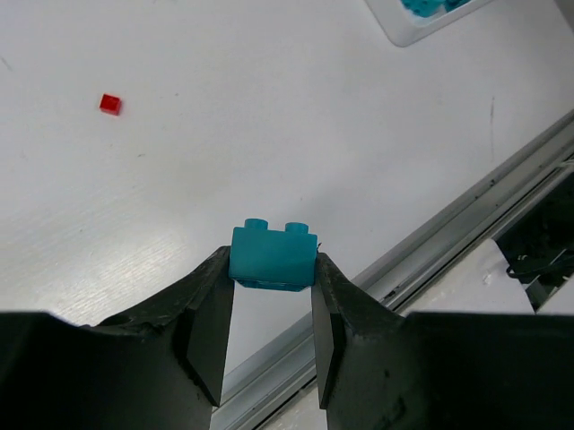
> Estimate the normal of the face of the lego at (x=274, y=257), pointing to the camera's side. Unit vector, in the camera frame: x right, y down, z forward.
[0.01, -0.18, -0.98]
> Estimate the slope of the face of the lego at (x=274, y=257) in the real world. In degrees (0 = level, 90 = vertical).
15°
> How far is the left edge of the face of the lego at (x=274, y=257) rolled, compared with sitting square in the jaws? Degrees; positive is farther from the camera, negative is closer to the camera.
-1
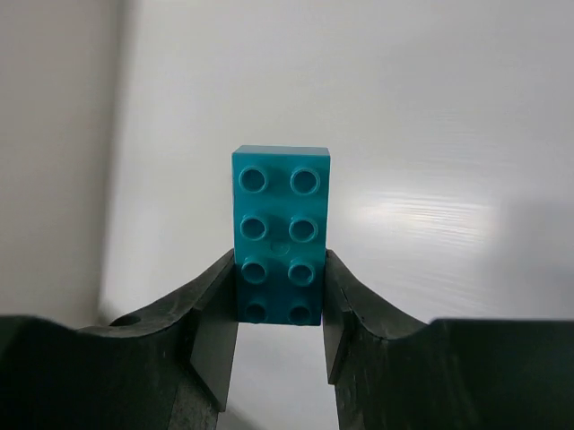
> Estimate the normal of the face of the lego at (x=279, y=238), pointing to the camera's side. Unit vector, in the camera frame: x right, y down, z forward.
[-0.08, 0.27, -0.96]
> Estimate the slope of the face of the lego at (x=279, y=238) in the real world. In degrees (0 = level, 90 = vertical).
40°
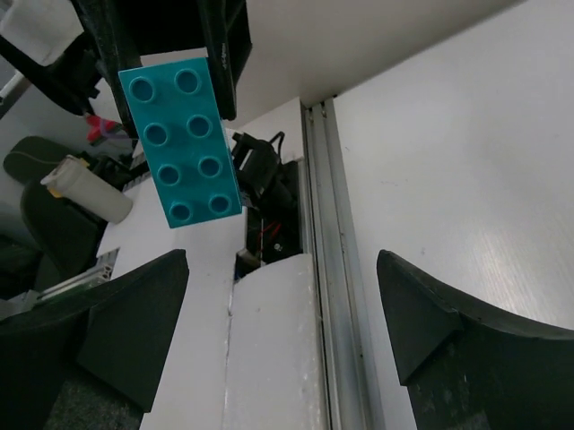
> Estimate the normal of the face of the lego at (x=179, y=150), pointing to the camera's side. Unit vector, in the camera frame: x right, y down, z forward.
[0.08, 0.23, -0.97]
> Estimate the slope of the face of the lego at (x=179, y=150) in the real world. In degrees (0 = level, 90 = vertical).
61°
